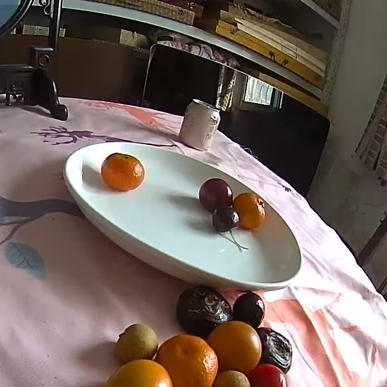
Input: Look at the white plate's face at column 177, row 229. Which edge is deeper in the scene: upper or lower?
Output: Upper.
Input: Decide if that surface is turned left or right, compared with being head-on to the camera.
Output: Right.
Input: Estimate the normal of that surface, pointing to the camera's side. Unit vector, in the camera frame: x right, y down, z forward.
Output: x=0.37, y=-0.85, z=-0.39
